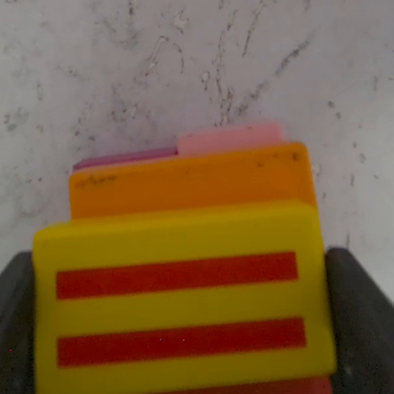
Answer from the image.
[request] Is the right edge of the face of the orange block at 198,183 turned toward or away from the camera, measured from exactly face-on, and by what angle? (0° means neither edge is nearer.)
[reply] away by 2 degrees
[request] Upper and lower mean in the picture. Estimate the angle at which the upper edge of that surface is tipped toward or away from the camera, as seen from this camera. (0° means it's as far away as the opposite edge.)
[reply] toward by 7 degrees
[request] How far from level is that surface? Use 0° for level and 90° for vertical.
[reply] 2 degrees
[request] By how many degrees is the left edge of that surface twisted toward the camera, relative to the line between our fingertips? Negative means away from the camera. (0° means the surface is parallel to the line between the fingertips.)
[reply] -1
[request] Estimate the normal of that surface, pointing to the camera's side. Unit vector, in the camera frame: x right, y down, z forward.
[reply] [0.02, 0.15, -0.99]
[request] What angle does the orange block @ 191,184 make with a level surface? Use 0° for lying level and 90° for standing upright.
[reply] 0 degrees
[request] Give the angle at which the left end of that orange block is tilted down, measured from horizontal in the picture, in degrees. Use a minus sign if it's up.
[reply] 8
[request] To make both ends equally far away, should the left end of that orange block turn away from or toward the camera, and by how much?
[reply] 0 degrees
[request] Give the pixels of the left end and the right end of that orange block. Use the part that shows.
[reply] 69,200 and 311,167
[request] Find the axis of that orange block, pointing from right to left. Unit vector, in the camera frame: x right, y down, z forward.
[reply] [-0.99, 0.13, 0.00]
